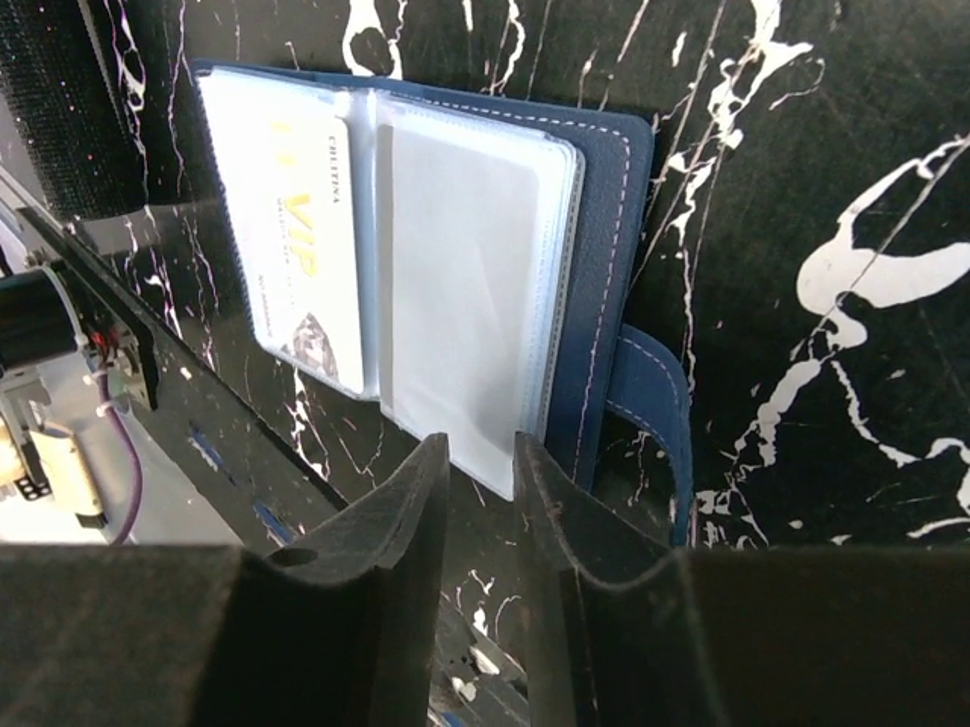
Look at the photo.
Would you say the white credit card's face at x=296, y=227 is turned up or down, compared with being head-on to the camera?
down
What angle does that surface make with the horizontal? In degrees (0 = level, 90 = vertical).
4 degrees
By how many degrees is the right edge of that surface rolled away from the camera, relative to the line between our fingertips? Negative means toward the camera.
-38
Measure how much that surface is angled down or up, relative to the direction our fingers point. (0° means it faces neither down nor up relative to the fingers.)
up by 18 degrees
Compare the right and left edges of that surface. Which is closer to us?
right
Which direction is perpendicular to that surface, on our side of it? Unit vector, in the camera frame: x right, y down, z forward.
(-0.62, 0.41, -0.67)
